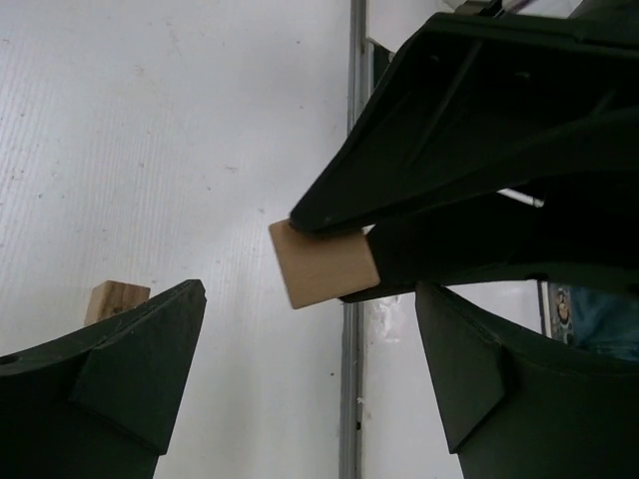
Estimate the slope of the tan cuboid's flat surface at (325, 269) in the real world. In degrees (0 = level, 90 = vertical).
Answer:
44°
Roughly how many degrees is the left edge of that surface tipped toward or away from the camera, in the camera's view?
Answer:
6° away
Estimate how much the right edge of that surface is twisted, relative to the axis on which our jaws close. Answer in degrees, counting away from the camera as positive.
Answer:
-6
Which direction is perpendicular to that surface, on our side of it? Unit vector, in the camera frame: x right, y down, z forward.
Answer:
x=-0.11, y=-0.07, z=-0.99
